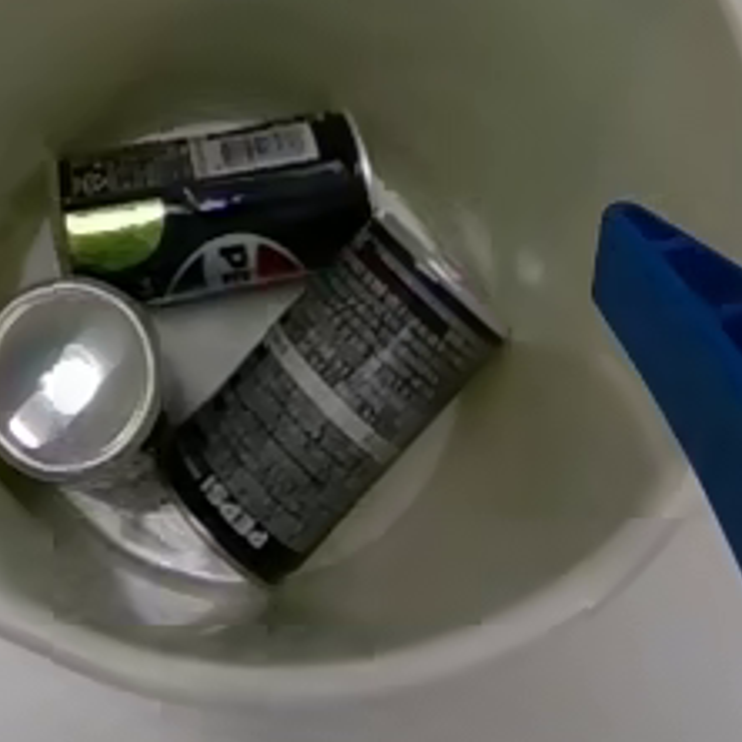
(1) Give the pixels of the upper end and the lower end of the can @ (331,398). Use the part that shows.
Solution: (448,263) and (209,536)
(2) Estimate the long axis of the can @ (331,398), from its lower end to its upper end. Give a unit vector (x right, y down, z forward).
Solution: x=0.67, y=-0.74, z=0.10
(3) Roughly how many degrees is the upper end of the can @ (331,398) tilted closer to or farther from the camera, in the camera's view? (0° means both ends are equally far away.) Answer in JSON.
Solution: {"direction": "farther", "degrees": 4}
